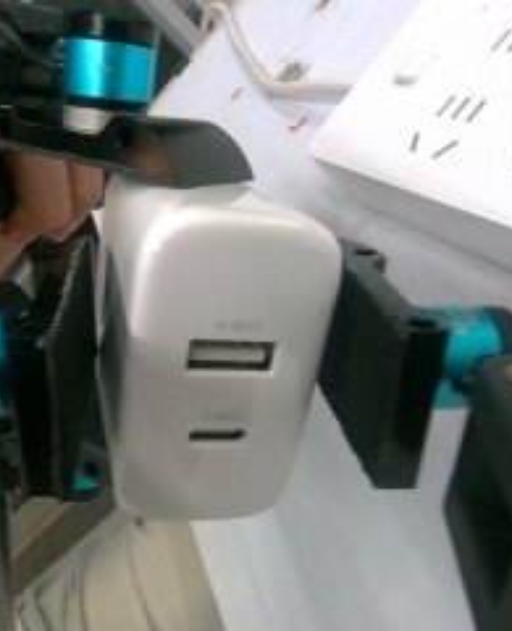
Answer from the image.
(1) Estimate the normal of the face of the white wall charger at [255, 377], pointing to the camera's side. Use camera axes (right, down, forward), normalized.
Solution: x=0.29, y=0.39, z=-0.87
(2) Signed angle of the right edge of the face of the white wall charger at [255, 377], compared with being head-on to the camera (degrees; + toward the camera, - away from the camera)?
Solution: -19
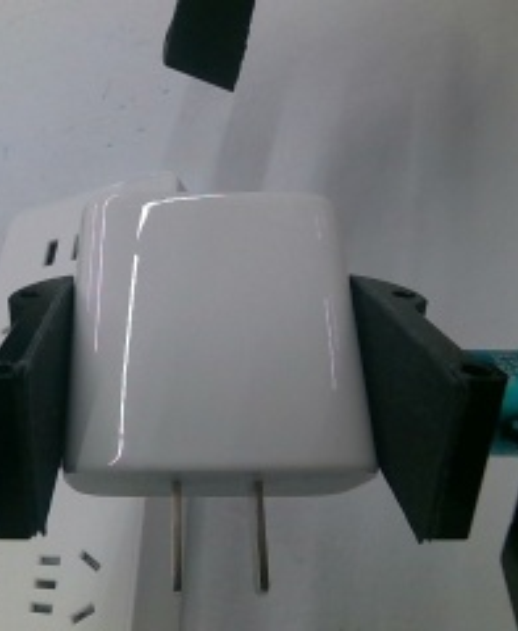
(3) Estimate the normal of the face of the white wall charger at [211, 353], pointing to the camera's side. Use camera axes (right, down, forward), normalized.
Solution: x=0.15, y=-0.45, z=-0.88
